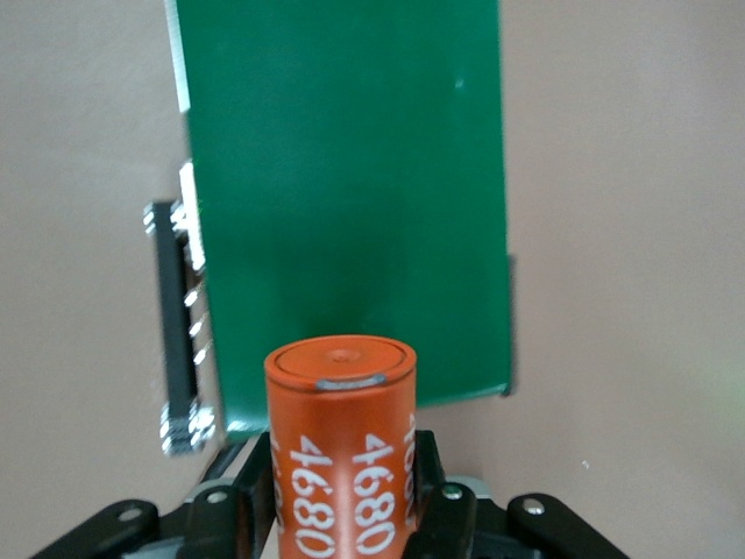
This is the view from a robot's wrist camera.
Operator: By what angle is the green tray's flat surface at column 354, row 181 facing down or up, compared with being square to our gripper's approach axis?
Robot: down by 4°
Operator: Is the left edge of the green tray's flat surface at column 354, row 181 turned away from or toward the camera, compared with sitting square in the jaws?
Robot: toward
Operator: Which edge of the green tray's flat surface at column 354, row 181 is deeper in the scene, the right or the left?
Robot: right
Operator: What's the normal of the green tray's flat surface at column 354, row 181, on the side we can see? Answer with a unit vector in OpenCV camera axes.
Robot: (0.20, 0.13, -0.97)
